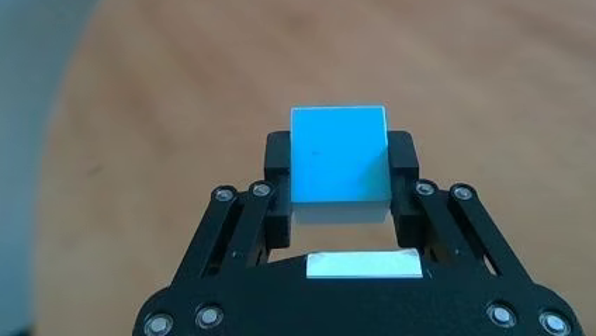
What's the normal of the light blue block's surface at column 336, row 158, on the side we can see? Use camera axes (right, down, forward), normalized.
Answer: [-0.06, -0.33, -0.94]
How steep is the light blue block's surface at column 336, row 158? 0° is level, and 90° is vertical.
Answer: 9°
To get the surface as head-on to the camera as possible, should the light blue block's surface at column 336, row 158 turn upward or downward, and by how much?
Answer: Turn it down by 20°
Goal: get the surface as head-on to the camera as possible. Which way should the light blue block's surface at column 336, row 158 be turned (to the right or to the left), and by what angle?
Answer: 0°
